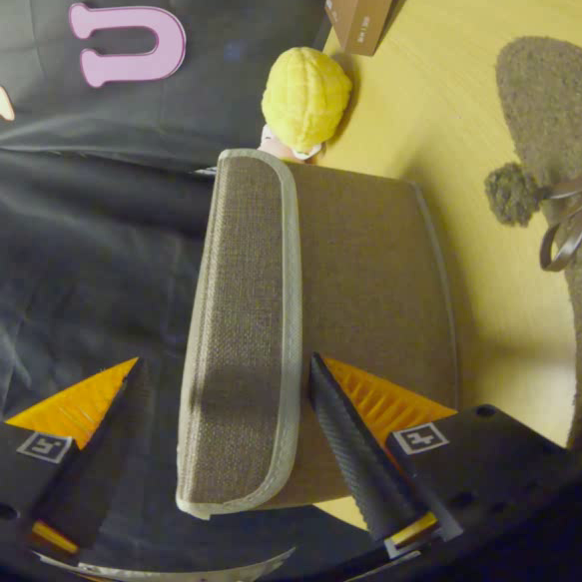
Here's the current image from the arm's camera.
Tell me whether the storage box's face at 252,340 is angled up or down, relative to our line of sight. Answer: Up
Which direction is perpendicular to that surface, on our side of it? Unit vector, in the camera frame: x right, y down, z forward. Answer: [0.23, -0.31, -0.92]
